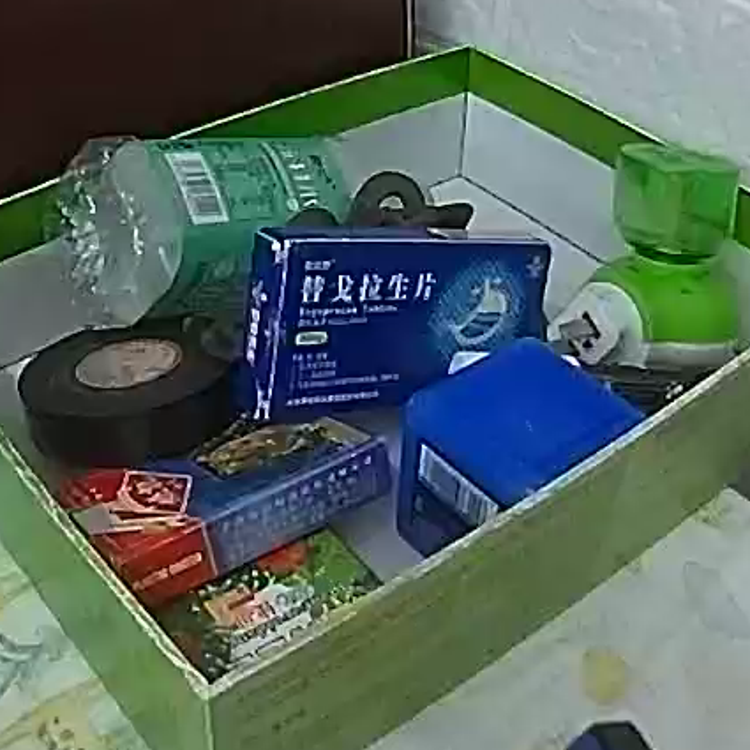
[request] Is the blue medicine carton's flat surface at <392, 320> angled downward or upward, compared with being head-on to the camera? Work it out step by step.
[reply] Normal (right, down, forward): (0.56, 0.34, -0.75)
Result: Down
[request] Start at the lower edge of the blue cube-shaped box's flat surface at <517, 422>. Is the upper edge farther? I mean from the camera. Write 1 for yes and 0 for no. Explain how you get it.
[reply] Normal (right, down, forward): (0.01, -0.74, -0.67)
Result: 1
